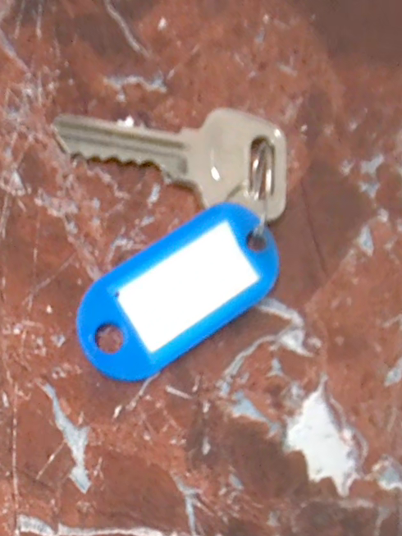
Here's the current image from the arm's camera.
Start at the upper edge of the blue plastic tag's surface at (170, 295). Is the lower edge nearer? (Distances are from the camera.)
Yep.
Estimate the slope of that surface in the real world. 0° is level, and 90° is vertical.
3°.
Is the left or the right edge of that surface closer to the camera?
Left.
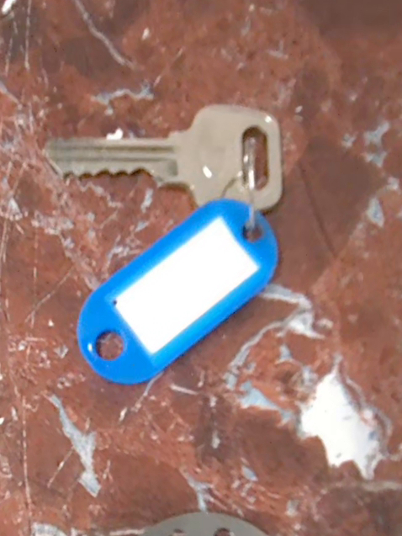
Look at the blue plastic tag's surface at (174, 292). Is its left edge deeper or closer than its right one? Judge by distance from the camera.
Closer.
